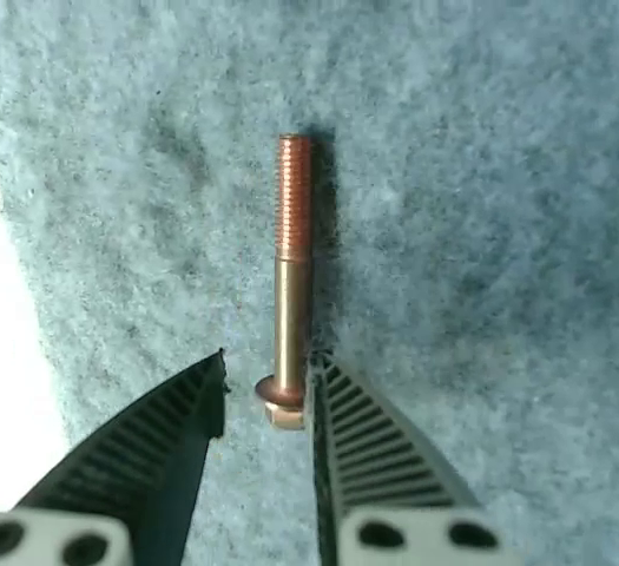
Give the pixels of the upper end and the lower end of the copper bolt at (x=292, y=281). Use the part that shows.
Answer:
(x=297, y=133) and (x=287, y=428)
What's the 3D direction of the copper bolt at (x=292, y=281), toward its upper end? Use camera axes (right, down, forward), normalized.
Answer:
[0.04, -0.97, -0.26]
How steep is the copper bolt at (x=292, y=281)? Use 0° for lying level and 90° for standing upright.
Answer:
5 degrees
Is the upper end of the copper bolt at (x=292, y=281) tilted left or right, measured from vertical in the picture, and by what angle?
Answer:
2 degrees right
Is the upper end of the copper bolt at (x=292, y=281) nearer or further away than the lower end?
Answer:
Nearer
